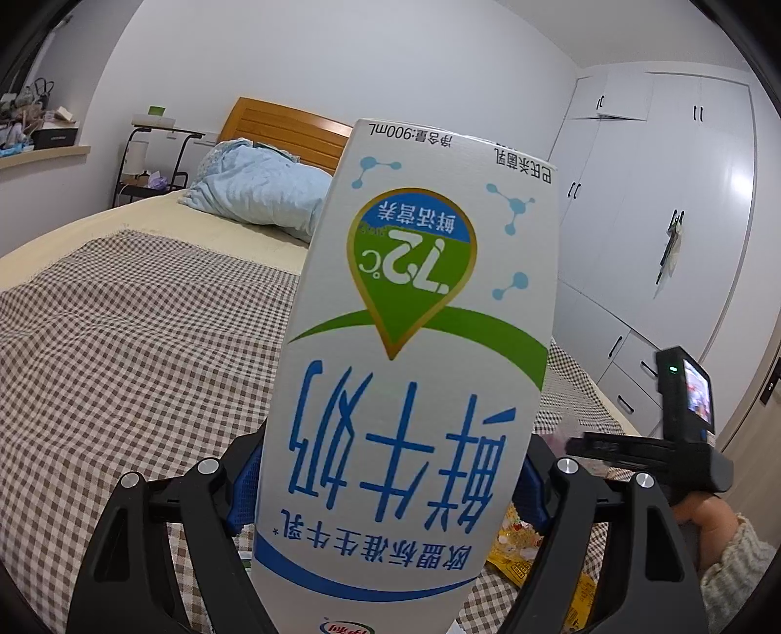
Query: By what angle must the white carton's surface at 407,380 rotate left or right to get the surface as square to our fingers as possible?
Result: Turn it right by 2°
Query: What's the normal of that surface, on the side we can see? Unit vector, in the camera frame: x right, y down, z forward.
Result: x=-0.01, y=-0.17, z=-0.99
